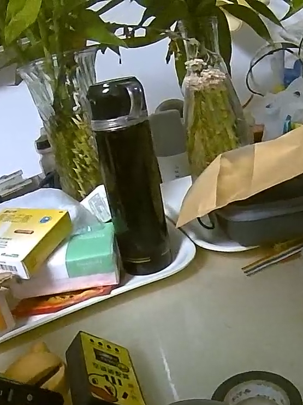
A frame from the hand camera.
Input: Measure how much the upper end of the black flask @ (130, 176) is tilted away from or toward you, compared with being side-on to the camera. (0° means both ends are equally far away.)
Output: toward by 18°
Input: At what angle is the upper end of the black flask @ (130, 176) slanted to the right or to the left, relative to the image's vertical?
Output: left by 11°
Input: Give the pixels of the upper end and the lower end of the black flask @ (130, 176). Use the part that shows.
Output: (111, 79) and (150, 274)
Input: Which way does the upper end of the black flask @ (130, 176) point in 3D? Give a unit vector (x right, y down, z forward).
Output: [-0.17, -0.92, -0.37]
